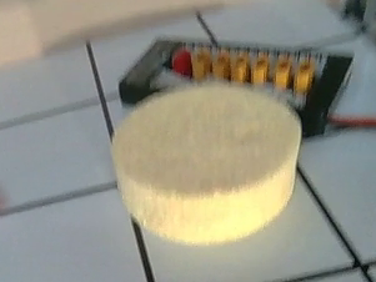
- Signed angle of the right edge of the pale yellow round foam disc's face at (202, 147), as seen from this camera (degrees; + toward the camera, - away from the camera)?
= 5
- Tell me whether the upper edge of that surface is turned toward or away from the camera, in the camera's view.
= away from the camera
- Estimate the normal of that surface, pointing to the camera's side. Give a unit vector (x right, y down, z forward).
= (-0.08, -0.77, -0.63)
